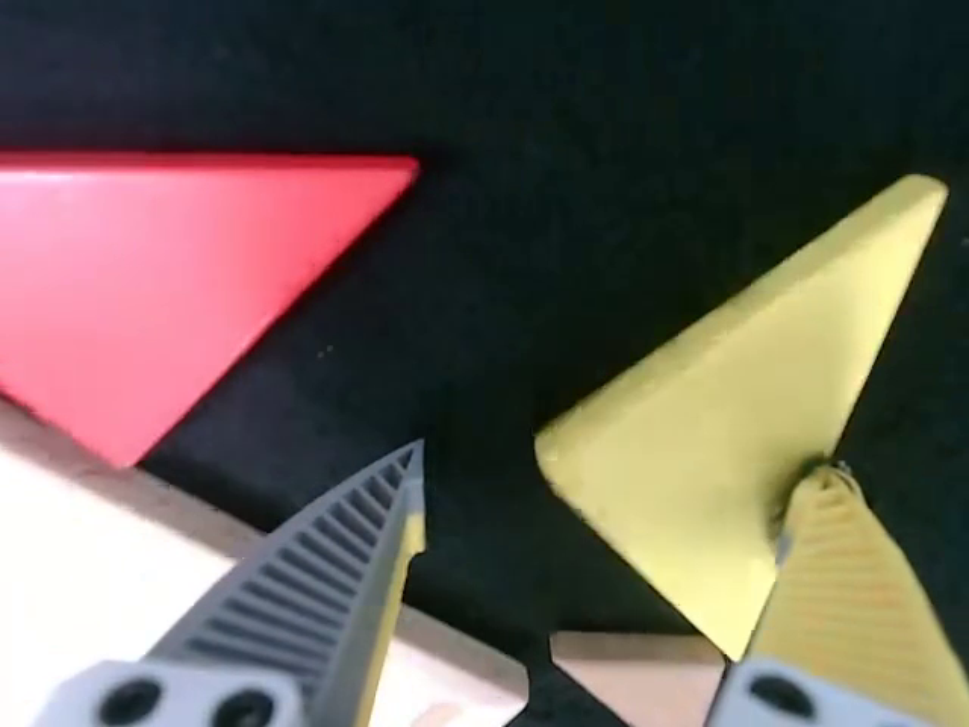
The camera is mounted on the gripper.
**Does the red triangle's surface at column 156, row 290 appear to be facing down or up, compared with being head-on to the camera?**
down

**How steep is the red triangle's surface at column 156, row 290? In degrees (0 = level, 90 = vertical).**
1°

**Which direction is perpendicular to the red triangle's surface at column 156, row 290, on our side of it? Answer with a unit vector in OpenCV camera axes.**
(0.06, 0.53, -0.84)

